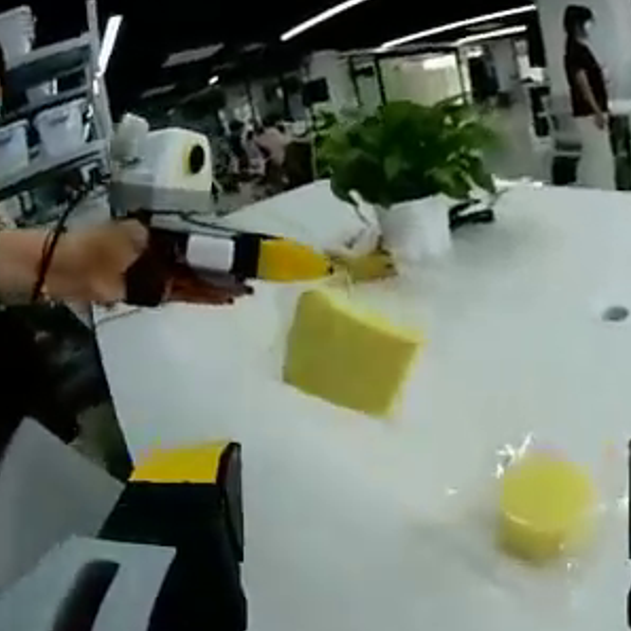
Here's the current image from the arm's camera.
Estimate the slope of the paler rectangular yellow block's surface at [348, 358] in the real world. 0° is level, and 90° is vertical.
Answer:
74°
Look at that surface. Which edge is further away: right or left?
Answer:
the left edge
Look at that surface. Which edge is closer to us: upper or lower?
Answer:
the upper edge
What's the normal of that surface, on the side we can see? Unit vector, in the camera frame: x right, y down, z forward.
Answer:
x=-0.28, y=0.23, z=-0.93
